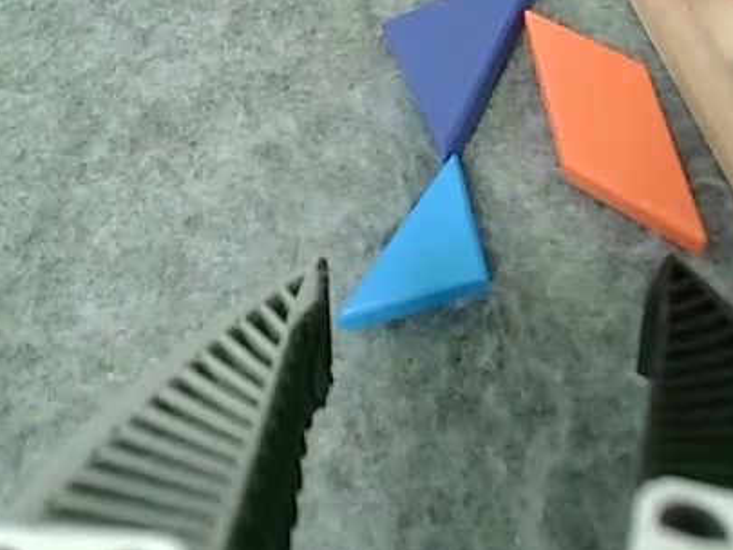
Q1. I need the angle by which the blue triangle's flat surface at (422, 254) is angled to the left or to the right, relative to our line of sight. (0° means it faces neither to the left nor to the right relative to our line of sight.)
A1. 15° left

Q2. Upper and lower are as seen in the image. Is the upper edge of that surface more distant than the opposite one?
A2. yes

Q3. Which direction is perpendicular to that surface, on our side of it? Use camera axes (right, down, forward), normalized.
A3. [-0.29, -0.40, -0.87]

